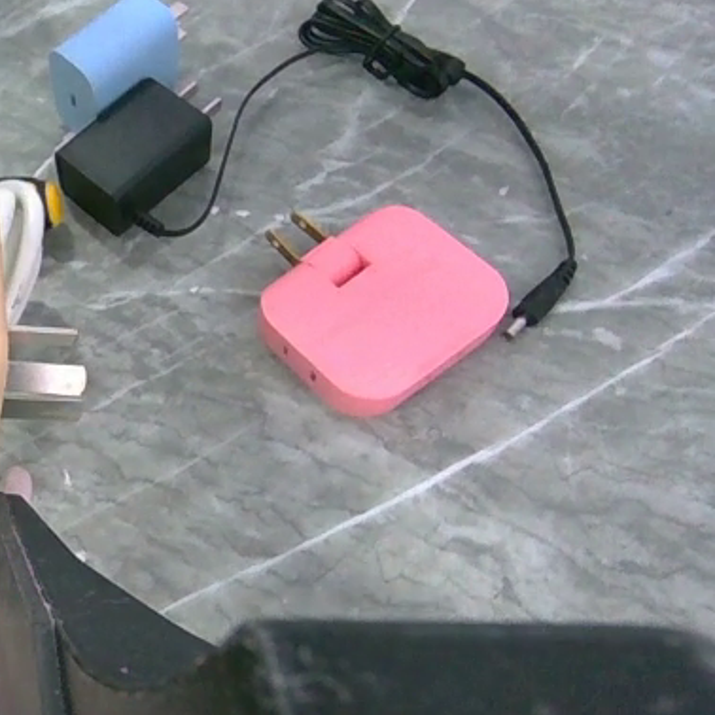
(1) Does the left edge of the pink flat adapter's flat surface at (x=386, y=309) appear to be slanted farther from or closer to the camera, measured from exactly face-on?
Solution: Closer to the camera
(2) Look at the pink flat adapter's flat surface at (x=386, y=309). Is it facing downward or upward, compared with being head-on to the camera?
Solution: Upward
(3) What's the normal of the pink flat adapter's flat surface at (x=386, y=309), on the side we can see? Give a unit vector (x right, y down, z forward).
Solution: (0.17, -0.43, -0.89)
